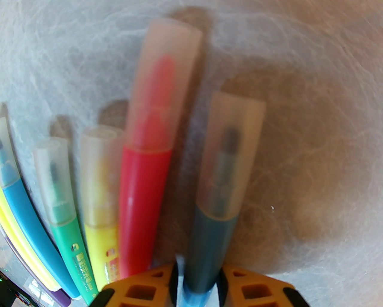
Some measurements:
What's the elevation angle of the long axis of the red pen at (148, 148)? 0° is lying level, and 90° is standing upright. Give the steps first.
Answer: Ends: lower (135, 280); upper (177, 20)
Axis, upper to lower (right, down, forward): x=-0.21, y=0.95, z=0.23
Up: x=-0.09, y=0.33, z=-0.94
Result: 7 deg
